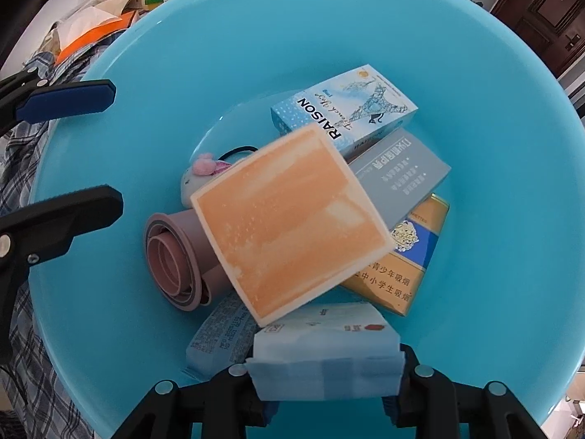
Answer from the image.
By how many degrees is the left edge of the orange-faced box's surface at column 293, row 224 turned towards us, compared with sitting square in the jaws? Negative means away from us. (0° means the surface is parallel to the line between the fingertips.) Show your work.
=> Normal (right, down, forward): [-0.12, -0.14, -0.98]
Line between the fingertips: [0.99, -0.01, -0.14]
Result: 1
